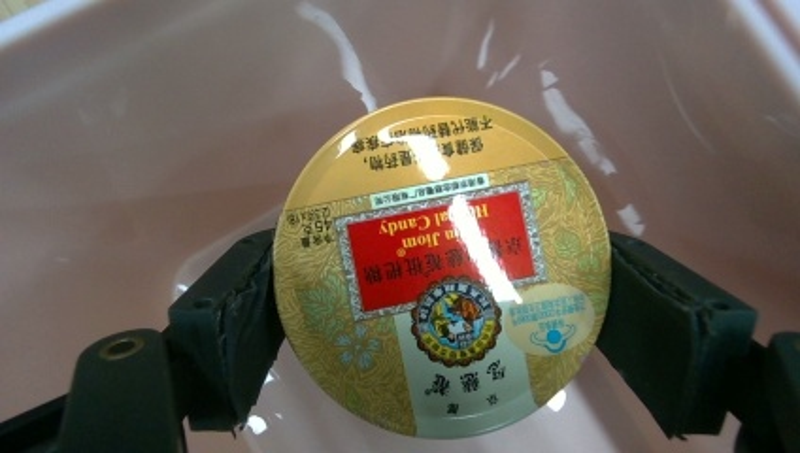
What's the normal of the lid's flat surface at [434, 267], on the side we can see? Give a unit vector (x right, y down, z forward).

x=0.05, y=-0.03, z=-1.00

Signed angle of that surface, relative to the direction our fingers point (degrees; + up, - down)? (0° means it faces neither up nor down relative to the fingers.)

20

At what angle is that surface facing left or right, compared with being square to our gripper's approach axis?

2 degrees right.

